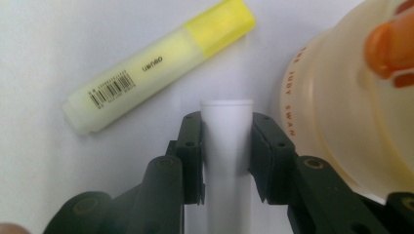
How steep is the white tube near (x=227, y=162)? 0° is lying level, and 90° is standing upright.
13 degrees.
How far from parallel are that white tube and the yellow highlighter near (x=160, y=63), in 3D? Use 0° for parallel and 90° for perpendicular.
60 degrees.
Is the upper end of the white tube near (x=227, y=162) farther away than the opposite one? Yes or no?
No.
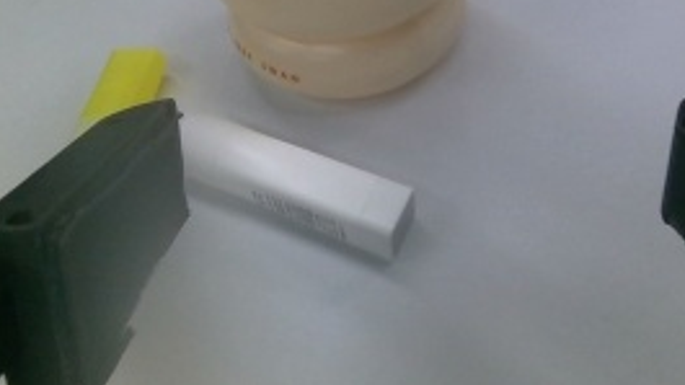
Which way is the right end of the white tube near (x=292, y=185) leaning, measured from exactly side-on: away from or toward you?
Toward.
